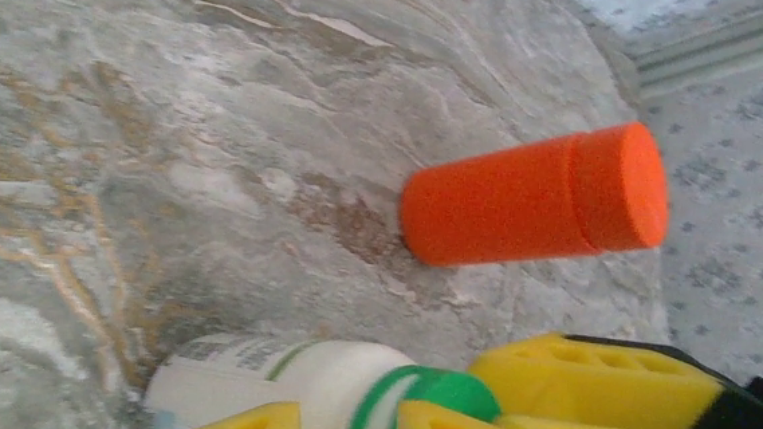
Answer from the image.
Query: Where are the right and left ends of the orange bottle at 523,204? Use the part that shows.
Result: 666,185 and 399,220
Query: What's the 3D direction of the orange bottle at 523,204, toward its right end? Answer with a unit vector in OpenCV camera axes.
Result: [0.73, -0.11, -0.67]
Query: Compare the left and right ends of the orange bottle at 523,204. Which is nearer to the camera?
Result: The right end.
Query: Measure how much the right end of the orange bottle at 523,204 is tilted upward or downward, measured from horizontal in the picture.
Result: 8° upward.
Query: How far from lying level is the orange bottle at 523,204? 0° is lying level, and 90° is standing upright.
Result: 88°.
